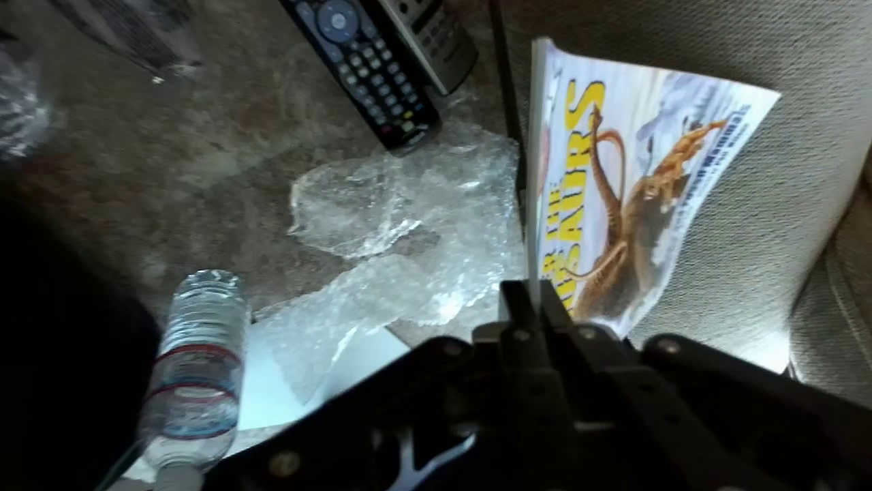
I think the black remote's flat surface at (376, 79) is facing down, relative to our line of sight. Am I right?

yes

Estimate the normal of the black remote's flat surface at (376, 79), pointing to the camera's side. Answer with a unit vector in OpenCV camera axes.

(0.18, 0.67, -0.72)

